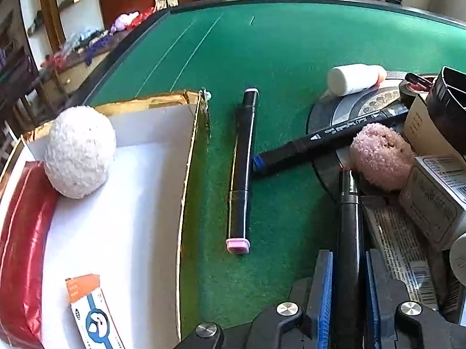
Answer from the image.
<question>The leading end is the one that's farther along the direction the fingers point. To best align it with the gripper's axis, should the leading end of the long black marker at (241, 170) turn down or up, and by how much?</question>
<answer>Turn it down by 43°</answer>
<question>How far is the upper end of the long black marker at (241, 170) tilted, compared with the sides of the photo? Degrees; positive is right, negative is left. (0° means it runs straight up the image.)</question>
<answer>4</answer>
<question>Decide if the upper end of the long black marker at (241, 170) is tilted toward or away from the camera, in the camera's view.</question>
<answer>Away</answer>
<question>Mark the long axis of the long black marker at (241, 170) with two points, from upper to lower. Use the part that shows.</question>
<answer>(251, 87) and (238, 253)</answer>
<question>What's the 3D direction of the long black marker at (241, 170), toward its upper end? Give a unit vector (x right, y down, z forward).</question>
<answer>x=0.07, y=-0.80, z=0.60</answer>
